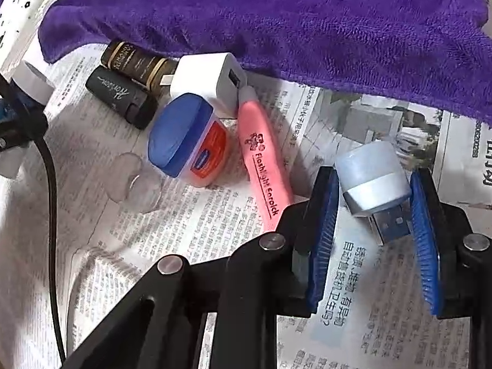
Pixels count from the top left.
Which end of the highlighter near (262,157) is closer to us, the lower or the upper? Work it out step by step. Ends: lower (283,228); upper (244,86)
Axis, upper to lower (right, down, forward): x=0.21, y=0.88, z=-0.43
Result: Lower.
